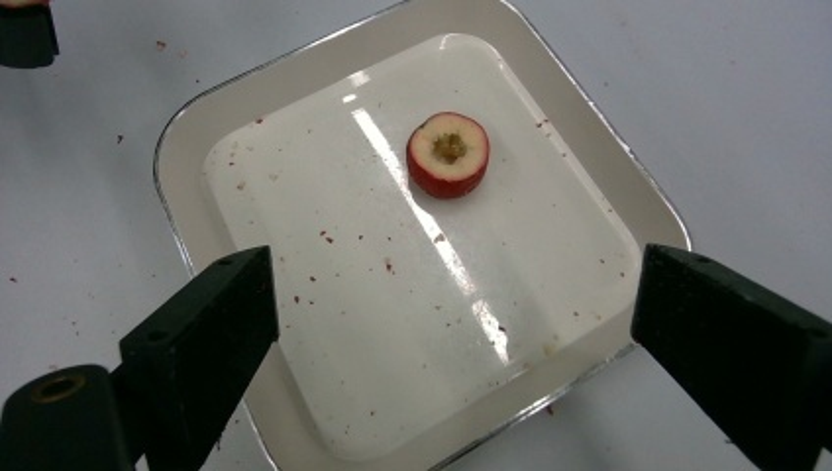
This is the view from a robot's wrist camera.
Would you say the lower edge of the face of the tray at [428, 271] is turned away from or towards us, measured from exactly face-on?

towards

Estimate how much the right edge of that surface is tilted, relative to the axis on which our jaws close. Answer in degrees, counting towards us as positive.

1

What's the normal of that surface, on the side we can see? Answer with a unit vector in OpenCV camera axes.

x=-0.02, y=-0.29, z=-0.96

